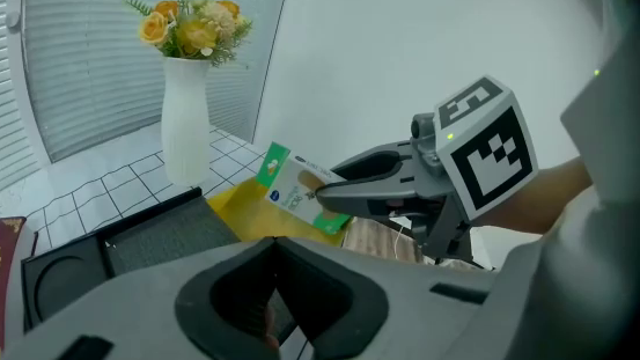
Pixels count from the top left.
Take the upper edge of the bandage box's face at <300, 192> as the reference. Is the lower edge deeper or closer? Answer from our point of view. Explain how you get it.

Normal (right, down, forward): [-0.05, 0.51, -0.86]
Result: Deeper.

